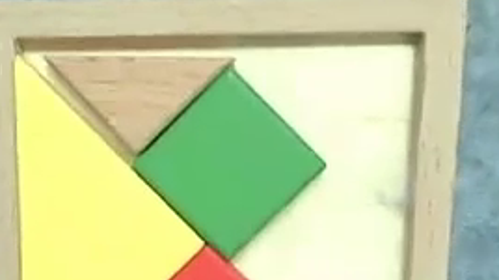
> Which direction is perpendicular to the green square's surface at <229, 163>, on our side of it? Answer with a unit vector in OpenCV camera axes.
x=0.02, y=0.06, z=-1.00
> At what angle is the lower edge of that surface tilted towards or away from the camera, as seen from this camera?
away by 5°
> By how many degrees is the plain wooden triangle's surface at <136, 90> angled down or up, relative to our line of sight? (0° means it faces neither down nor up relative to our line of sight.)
0°
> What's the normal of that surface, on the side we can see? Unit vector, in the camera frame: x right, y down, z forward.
x=-0.02, y=0.06, z=-1.00
